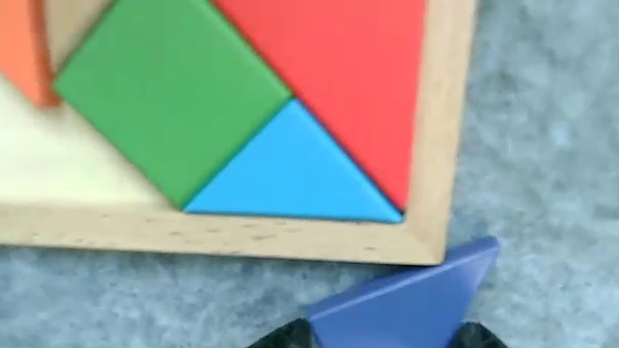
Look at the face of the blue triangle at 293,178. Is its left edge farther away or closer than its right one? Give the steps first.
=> Normal (right, down, forward): [-0.12, 0.20, -0.97]
Result: farther away
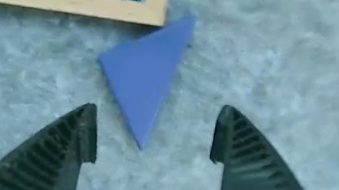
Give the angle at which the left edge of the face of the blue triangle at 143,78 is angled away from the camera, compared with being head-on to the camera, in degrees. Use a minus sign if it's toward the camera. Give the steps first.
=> Normal (right, down, forward): [0.10, 0.25, -0.96]
Result: -2
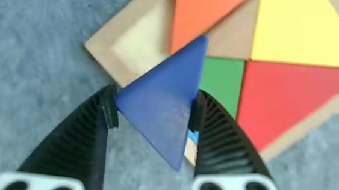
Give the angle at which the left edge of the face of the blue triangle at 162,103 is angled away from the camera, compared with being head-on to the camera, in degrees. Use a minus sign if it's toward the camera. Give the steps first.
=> Normal (right, down, forward): [0.09, 0.38, -0.92]
Result: -4
